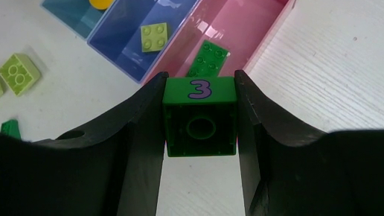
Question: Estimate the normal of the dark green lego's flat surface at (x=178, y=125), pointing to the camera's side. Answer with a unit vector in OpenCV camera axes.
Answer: [-0.02, 0.50, -0.87]

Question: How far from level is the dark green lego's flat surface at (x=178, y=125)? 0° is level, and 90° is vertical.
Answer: 30 deg

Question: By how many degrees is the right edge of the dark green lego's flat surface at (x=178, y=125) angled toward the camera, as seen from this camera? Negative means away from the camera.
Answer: 4

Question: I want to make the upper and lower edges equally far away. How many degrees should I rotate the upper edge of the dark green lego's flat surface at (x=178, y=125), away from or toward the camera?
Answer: Turn it 33 deg away from the camera

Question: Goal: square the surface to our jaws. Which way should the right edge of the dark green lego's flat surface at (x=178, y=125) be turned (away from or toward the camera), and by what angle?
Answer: Turn it 2 deg toward the camera

